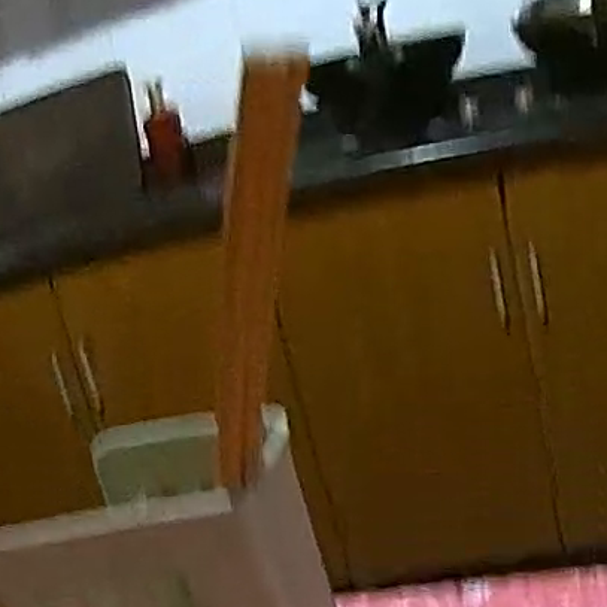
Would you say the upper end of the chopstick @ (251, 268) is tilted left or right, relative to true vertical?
Right
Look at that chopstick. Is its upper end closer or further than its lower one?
Closer
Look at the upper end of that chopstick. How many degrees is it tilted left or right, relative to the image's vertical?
Right by 5 deg
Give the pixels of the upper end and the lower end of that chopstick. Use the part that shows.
(276, 48) and (240, 491)
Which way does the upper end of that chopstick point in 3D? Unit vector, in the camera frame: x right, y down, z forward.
[0.08, -0.86, -0.51]
